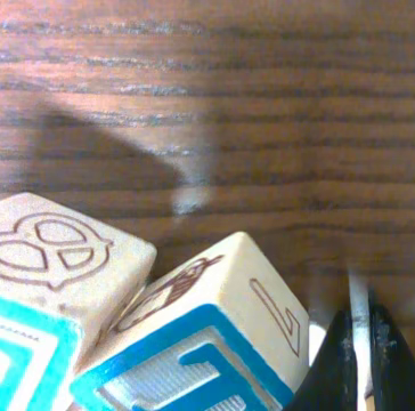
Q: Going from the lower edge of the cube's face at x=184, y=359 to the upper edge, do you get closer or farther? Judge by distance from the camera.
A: closer
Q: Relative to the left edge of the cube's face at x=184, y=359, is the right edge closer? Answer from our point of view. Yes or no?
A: yes
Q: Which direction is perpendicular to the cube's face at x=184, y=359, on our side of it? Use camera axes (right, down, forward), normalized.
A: (-0.18, 0.17, -0.97)
